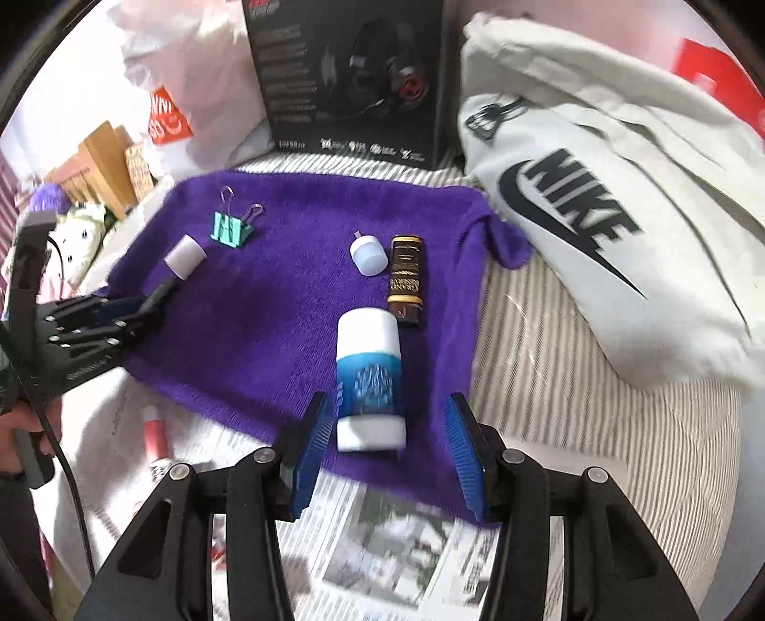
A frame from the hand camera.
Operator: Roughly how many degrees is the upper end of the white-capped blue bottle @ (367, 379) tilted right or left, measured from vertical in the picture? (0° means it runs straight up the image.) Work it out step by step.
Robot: Ends: upper (364, 307); lower (372, 451)
Result: 3 deg left
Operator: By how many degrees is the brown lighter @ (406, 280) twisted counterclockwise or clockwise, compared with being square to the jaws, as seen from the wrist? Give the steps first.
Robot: Ends: upper (407, 235); lower (405, 325)
Axis, lower to upper (right, down, forward): (0.06, -0.86, 0.51)
Fingers: (0.02, -0.21, 0.98)
Result: 4 deg clockwise
